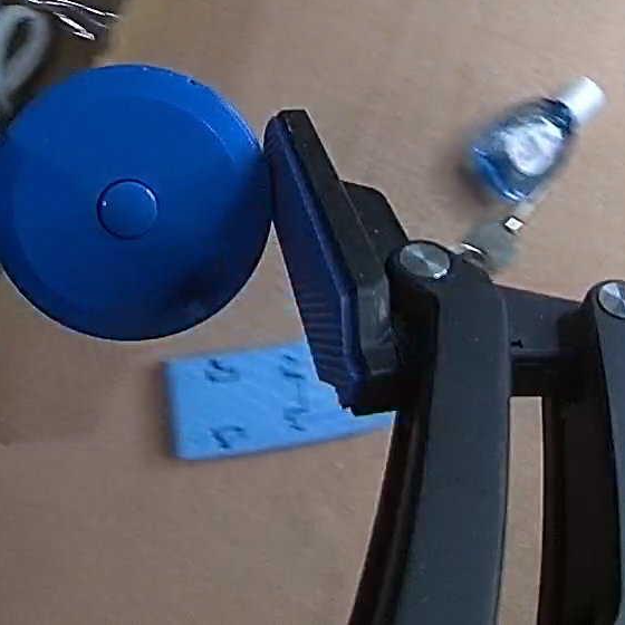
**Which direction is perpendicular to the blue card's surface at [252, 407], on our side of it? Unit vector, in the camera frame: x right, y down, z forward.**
[0.15, 0.04, -0.99]

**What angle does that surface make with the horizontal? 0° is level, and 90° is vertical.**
3 degrees

